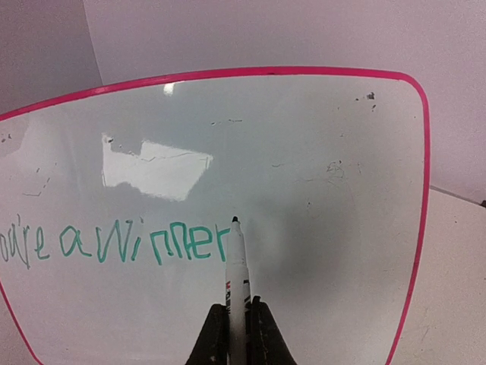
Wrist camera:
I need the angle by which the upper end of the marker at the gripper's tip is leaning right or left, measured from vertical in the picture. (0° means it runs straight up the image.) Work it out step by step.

Ends: upper (236, 216); lower (238, 364)
Result: 1° left

